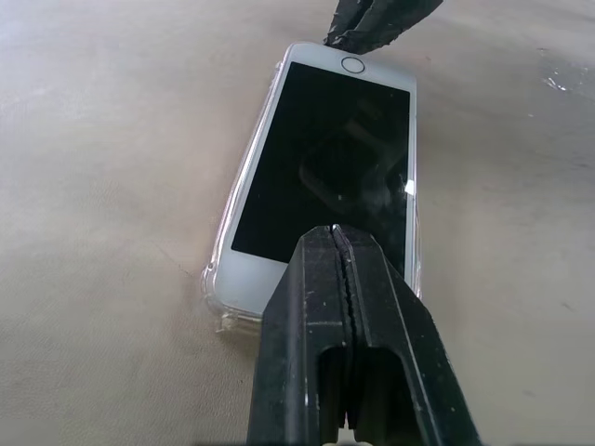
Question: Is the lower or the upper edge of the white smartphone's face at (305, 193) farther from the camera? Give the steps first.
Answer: Normal (right, down, forward): x=0.18, y=-0.51, z=-0.84
Result: Upper.

